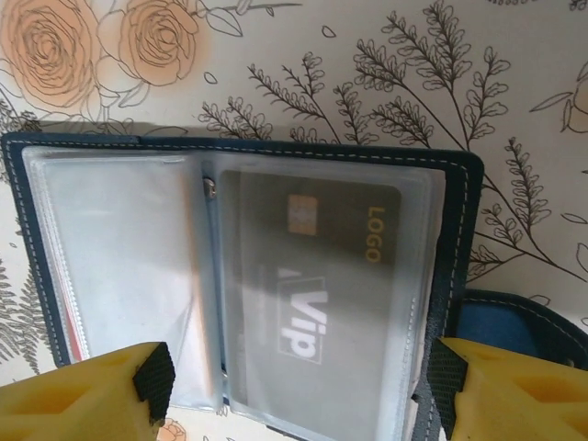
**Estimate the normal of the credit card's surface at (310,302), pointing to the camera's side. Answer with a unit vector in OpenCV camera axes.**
(-0.37, 0.27, -0.89)

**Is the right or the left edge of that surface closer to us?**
Right.

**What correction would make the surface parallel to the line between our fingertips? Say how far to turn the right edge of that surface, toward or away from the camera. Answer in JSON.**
{"turn": "away", "degrees": 21}

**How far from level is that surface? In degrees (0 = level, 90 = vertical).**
7 deg.

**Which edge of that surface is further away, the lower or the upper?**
Lower.

